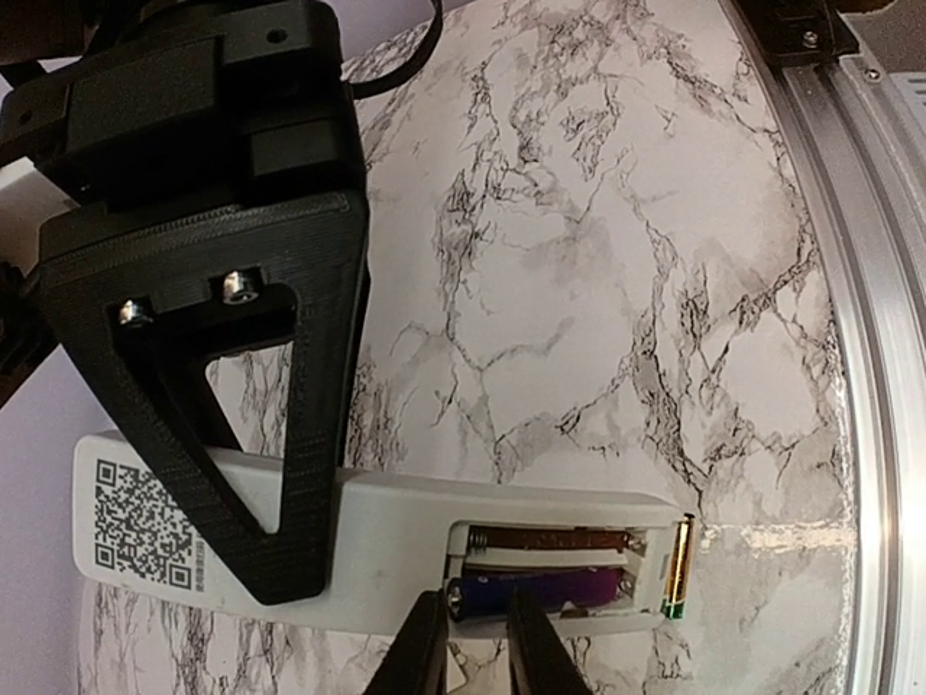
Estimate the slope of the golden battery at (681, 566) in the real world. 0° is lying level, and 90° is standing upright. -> 1 degree.
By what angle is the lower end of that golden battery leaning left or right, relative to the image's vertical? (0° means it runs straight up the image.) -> Left by 8 degrees.
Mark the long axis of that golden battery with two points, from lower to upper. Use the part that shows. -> (672, 619) and (687, 514)
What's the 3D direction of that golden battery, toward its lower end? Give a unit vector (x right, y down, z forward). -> [-0.19, 0.91, -0.36]
